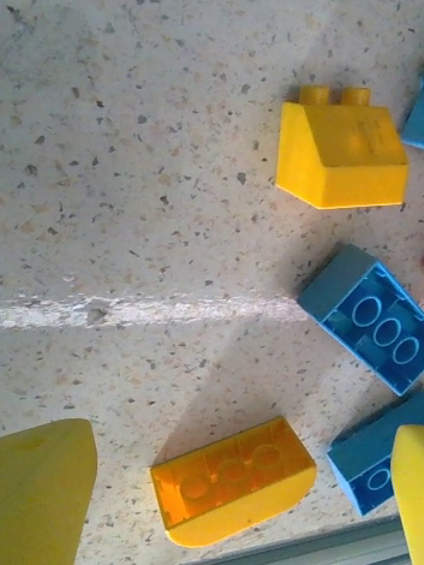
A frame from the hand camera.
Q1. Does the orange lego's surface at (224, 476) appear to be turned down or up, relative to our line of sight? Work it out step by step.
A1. Normal (right, down, forward): [-0.17, -0.85, -0.49]
Result: up

